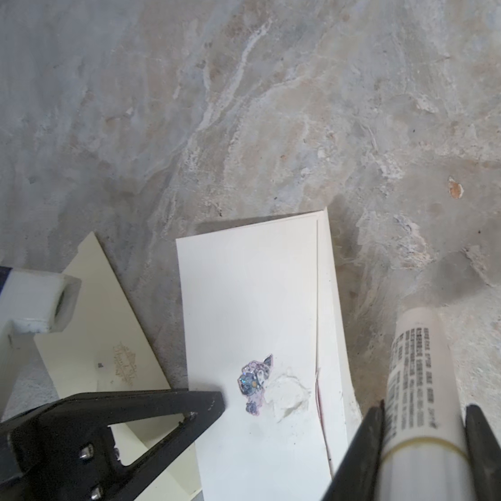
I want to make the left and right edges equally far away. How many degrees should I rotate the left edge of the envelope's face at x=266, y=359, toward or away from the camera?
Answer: Turn it toward the camera by 42 degrees.
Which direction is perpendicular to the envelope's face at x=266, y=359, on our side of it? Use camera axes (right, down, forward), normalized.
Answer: [-0.69, -0.04, -0.72]
